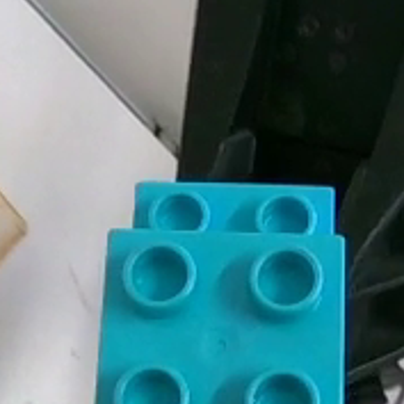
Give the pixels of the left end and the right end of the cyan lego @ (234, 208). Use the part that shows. (133, 206) and (335, 209)
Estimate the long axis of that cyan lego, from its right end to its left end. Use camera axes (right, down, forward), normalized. (-1.00, -0.01, 0.07)
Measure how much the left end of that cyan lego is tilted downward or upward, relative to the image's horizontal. 1° up
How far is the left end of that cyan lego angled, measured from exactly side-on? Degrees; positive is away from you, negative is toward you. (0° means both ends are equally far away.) 2
